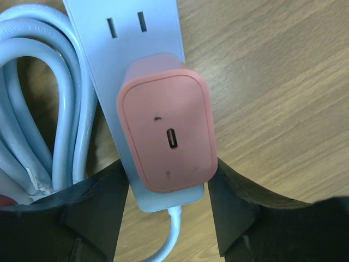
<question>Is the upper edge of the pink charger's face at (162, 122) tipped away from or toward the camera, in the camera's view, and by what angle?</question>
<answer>23 degrees toward</answer>
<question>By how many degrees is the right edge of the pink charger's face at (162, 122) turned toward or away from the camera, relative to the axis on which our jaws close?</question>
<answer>5 degrees away</answer>
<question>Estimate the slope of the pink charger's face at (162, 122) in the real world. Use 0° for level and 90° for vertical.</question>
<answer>5 degrees</answer>
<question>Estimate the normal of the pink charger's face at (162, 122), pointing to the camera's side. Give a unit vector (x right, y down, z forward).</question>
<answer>[0.09, 0.42, -0.90]</answer>
